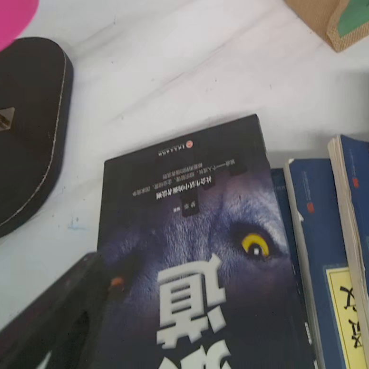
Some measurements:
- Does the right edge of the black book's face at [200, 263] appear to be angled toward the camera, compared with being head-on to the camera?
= yes
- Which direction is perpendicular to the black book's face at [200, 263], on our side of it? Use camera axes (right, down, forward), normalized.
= x=-0.36, y=-0.31, z=-0.88
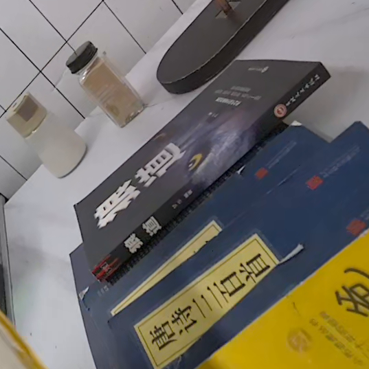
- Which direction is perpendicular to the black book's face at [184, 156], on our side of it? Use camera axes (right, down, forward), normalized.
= x=-0.60, y=-0.71, z=-0.38
